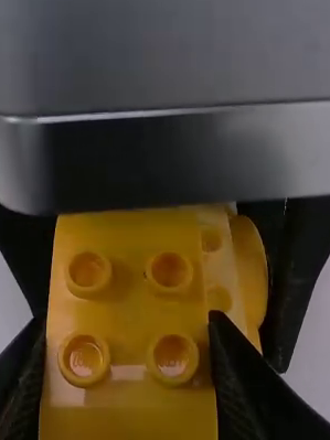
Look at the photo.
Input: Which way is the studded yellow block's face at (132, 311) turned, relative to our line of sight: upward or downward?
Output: Up.
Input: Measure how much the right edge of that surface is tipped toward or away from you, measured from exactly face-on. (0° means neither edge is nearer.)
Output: 2° away.
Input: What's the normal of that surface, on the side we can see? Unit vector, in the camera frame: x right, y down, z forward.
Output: x=0.09, y=-0.47, z=-0.87
